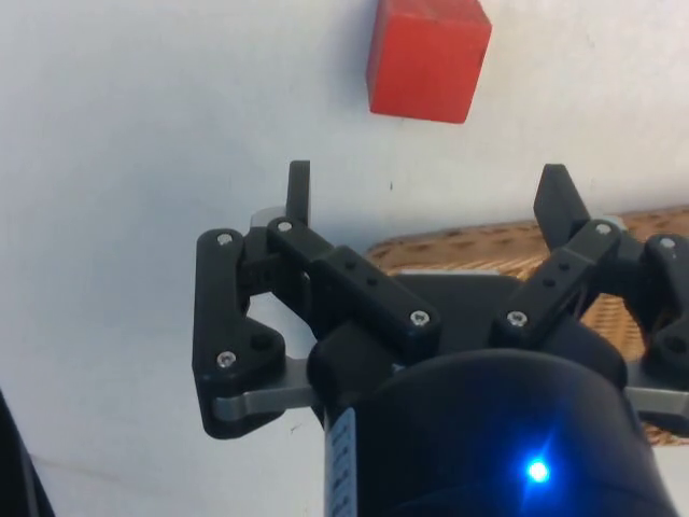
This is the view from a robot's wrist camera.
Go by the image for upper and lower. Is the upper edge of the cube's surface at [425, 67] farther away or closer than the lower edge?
closer
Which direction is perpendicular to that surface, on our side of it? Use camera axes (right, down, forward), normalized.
x=-0.01, y=0.65, z=-0.76
